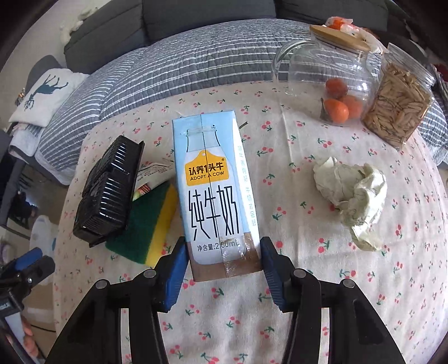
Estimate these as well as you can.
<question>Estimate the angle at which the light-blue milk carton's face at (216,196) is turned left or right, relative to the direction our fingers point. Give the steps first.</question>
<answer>Normal (right, down, forward): [-0.04, -0.23, -0.97]
Fingers: [0.00, -0.17, 0.99]
Result: 2° left</answer>
